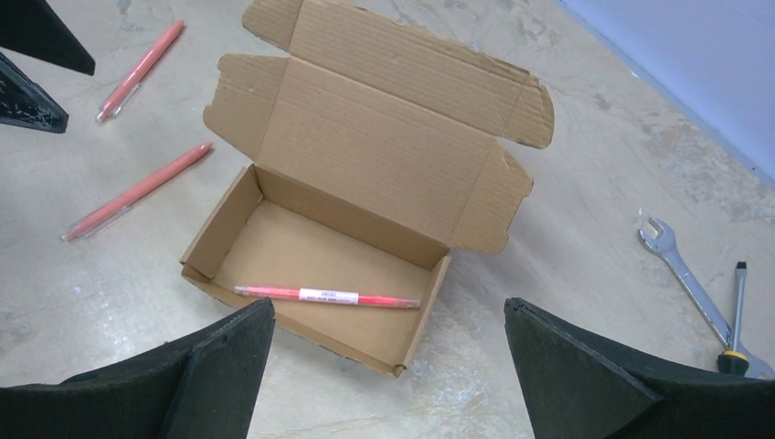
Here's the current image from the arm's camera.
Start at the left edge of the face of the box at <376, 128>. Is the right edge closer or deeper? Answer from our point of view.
Closer.
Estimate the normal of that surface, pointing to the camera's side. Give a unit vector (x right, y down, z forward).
[-0.21, 0.20, -0.96]
